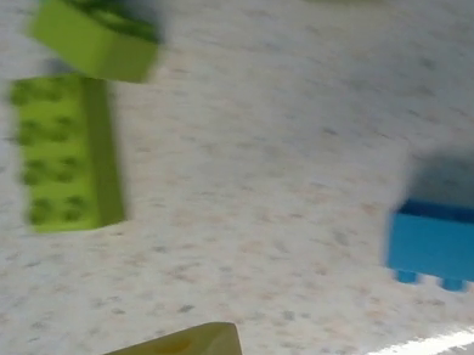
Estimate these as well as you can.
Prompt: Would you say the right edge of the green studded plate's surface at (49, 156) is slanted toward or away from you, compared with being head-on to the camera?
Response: Toward me

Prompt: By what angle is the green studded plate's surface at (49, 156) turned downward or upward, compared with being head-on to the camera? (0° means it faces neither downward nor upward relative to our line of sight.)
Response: 5 degrees downward

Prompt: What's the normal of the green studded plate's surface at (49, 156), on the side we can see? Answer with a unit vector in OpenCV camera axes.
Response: x=-0.44, y=0.09, z=-0.89

